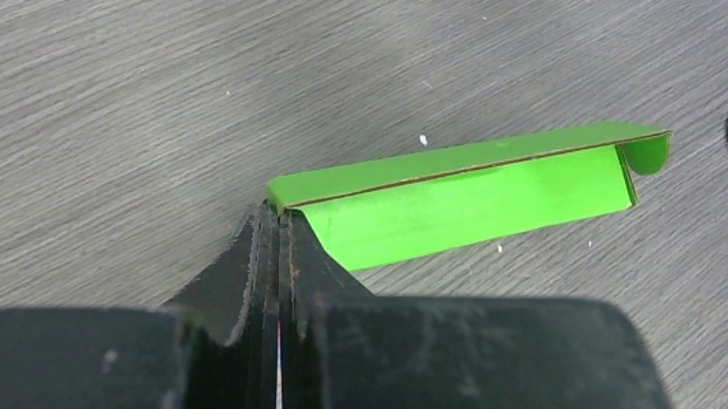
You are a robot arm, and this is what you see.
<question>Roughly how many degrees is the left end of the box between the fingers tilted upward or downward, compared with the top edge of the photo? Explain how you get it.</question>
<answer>Ends: left x=272, y=230; right x=677, y=157
Result: down by 10 degrees</answer>
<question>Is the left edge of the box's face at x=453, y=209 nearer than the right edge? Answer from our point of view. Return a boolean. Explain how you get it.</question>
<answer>Normal (right, down, forward): (0.36, 0.07, -0.93)
Result: true</answer>
